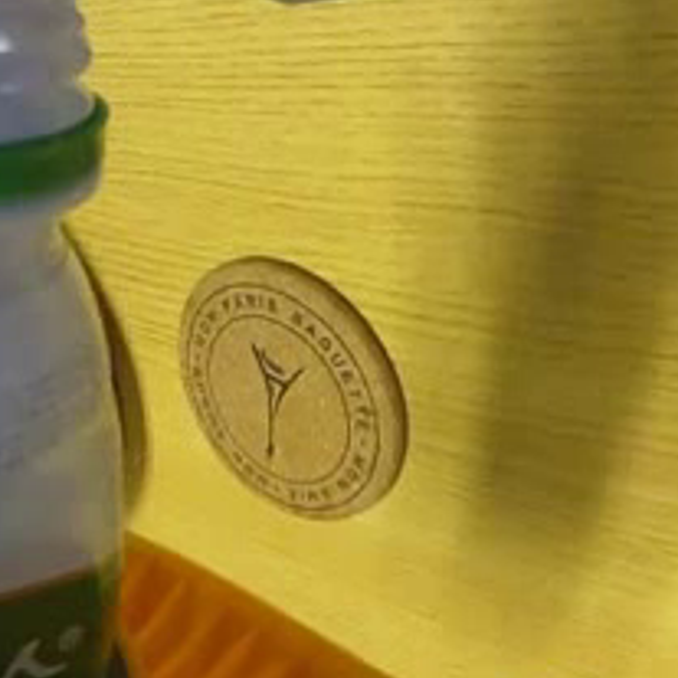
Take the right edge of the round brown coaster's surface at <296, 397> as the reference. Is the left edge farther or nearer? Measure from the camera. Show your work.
Normal (right, down, forward): x=-0.65, y=0.40, z=-0.65
Result: Farther
